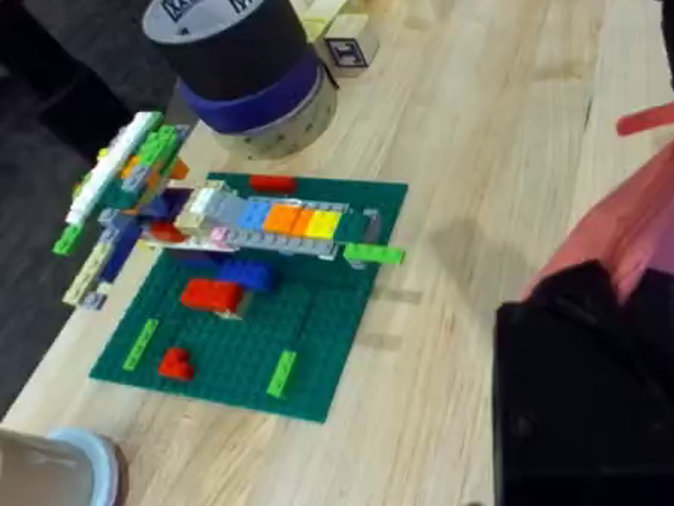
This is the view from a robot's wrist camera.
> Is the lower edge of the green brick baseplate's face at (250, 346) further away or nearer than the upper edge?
nearer
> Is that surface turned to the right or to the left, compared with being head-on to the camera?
left
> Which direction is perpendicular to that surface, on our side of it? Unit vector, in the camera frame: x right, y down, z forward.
x=-0.38, y=-0.51, z=-0.77
